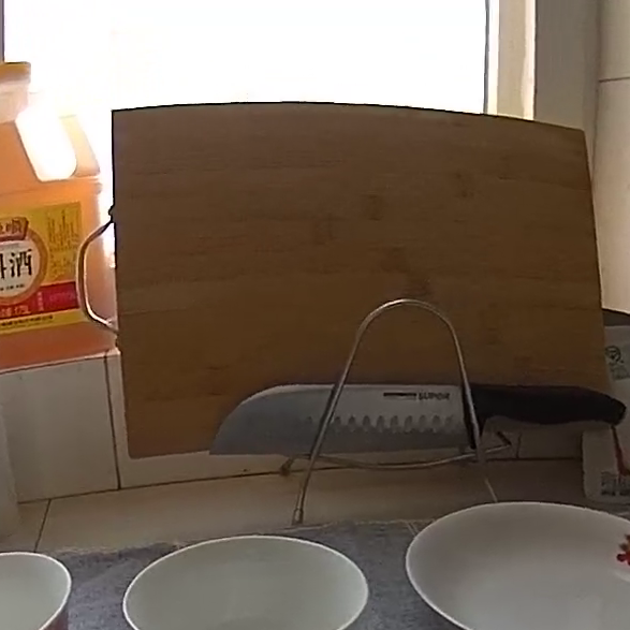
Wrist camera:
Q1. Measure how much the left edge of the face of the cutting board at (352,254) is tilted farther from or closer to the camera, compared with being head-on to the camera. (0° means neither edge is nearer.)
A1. closer by 16°

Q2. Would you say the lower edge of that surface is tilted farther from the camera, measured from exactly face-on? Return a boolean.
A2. false

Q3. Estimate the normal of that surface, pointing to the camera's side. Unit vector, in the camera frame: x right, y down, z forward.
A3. [0.22, -0.16, -0.96]

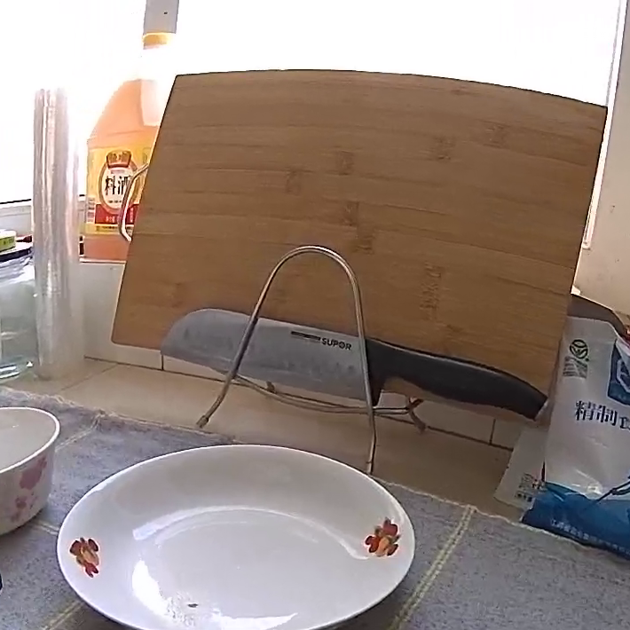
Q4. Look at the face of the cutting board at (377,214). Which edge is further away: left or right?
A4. left

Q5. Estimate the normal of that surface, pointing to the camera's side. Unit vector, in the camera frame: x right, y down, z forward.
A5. [-0.35, -0.13, -0.93]

